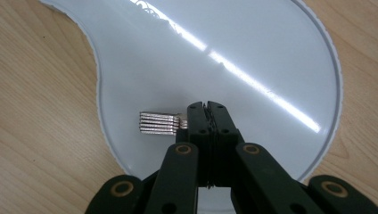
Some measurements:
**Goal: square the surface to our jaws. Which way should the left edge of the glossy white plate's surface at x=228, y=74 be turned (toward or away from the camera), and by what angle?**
Turn it 4° toward the camera.

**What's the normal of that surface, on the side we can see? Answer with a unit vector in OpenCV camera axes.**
[-0.06, 0.09, -0.99]

